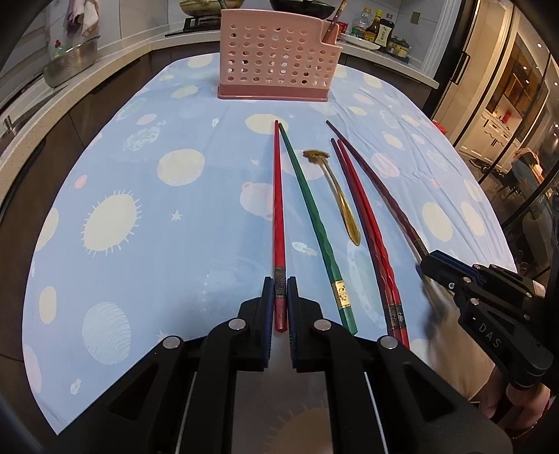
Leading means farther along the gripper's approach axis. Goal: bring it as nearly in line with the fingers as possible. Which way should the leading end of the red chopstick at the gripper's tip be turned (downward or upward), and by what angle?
turn it 37 degrees down
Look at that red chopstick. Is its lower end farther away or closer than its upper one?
closer
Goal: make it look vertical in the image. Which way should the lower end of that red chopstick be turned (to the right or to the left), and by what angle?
turn it 1 degree left
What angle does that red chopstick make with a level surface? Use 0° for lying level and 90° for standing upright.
5 degrees
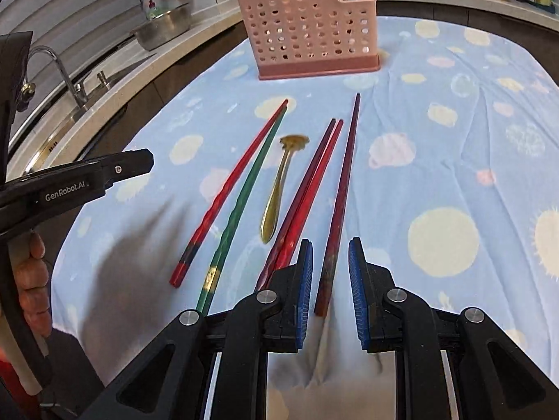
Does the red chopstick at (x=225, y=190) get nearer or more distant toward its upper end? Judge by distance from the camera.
more distant
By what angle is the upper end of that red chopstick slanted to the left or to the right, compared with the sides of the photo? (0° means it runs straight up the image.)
31 degrees right
